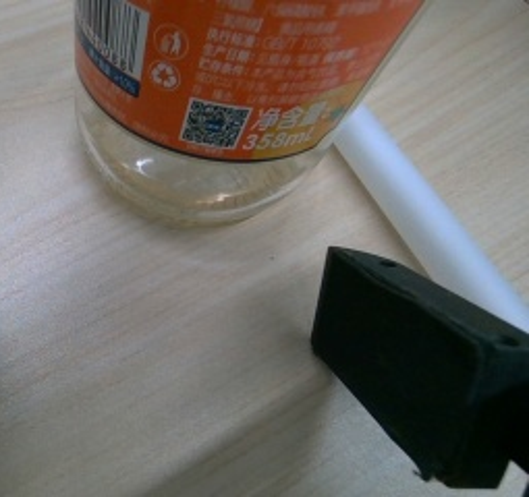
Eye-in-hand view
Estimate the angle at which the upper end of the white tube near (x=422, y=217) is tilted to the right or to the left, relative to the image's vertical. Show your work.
Ends: upper (x=343, y=118); lower (x=517, y=333)
Result: 39° to the left
